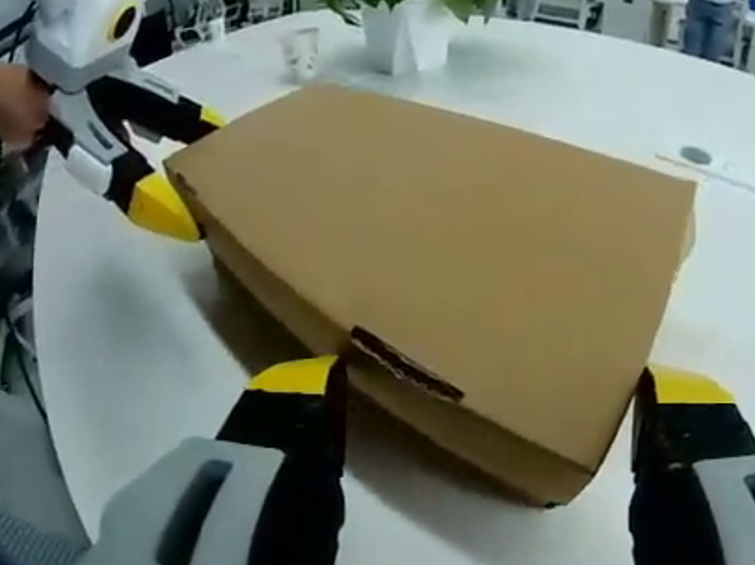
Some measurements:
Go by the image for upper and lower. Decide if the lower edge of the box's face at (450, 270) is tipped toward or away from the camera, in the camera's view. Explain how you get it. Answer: Normal (right, down, forward): [-0.17, -0.67, -0.72]
Result: toward the camera
